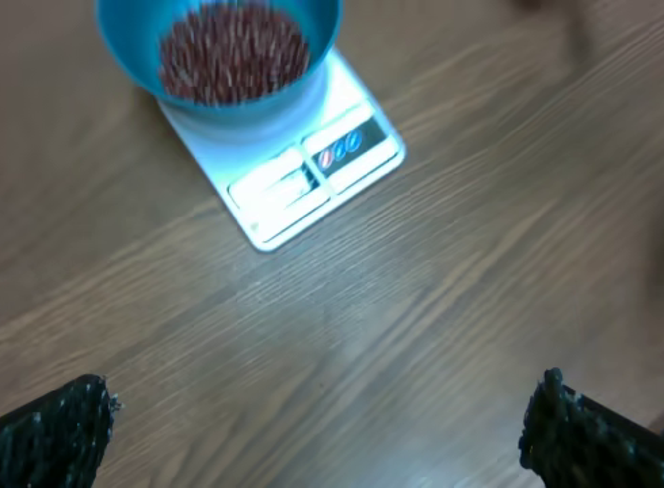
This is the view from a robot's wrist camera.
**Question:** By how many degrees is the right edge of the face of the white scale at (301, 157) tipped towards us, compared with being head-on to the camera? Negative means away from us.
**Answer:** -4

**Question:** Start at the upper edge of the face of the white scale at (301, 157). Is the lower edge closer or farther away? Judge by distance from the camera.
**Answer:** closer

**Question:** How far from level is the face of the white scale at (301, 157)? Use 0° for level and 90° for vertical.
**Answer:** 6°

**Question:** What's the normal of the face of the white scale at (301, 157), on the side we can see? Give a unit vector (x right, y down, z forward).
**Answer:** (0.14, -0.10, -0.99)

